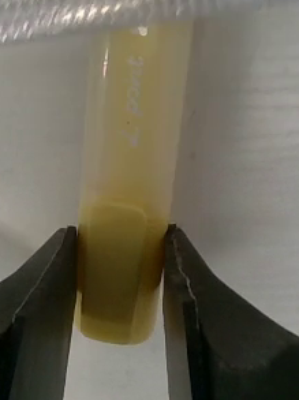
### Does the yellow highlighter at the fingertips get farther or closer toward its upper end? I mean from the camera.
Closer.

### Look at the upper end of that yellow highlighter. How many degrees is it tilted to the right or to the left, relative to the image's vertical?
5 degrees right.

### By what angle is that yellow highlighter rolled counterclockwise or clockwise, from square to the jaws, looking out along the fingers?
5 degrees CW.

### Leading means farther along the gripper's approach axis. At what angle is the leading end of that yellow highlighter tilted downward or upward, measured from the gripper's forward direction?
53 degrees up.

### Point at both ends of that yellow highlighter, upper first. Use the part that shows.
(140, 18) and (115, 343)

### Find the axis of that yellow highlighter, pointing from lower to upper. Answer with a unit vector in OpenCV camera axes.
x=0.09, y=-0.96, z=-0.26

